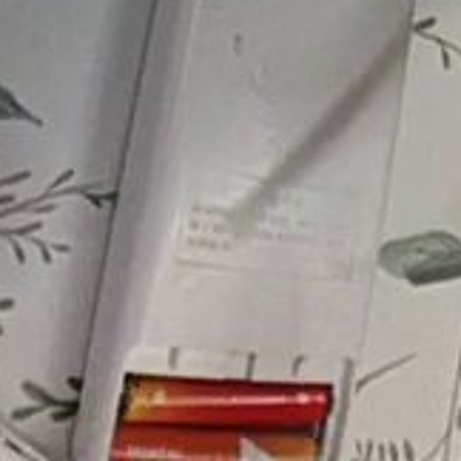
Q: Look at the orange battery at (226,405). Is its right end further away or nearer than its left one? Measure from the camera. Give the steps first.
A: Ends: right (331,407); left (121,398)
Axis, left to right (right, down, forward): [0.90, 0.12, 0.42]
Result: further away
